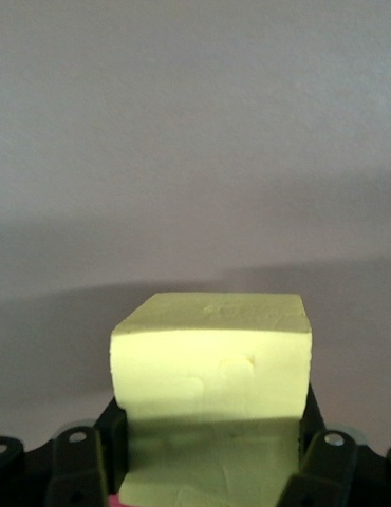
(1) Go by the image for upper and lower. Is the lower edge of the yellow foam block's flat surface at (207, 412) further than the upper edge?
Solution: yes
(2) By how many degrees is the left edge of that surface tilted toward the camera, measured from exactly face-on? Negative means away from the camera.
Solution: -8
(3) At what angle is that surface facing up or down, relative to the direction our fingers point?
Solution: 3 degrees down
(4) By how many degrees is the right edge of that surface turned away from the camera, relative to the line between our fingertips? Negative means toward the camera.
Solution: -2
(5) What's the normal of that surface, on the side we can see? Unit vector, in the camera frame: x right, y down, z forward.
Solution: [-0.15, 0.13, -0.98]
